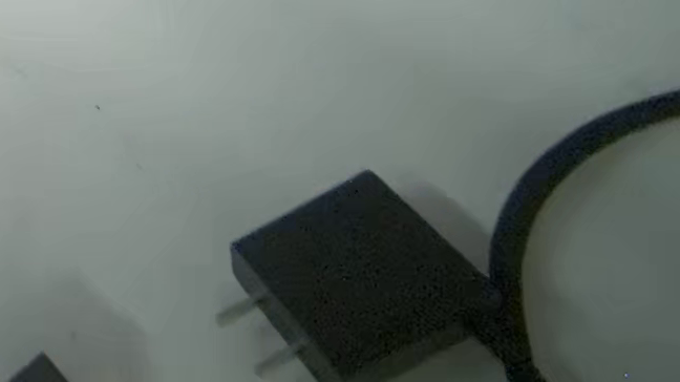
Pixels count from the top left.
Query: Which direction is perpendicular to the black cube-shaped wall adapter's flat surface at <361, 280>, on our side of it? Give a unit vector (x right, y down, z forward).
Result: [0.10, -0.41, -0.91]
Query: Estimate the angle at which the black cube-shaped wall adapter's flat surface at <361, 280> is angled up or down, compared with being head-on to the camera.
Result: Up by 20°
